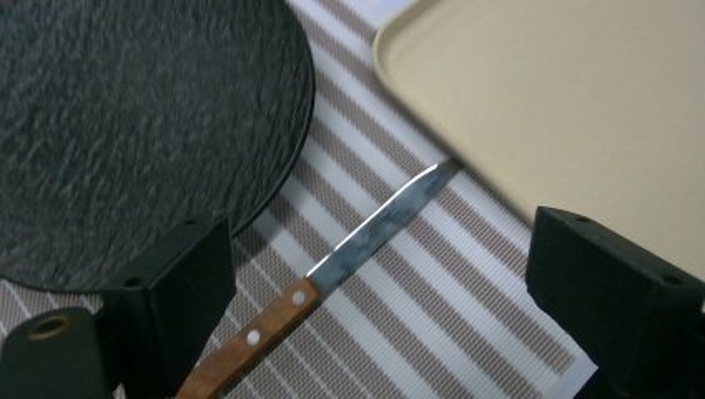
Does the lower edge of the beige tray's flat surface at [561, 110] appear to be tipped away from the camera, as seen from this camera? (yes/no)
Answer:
No.
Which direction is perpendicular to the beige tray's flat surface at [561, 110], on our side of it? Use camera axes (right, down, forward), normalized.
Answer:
(-0.03, -0.30, -0.95)
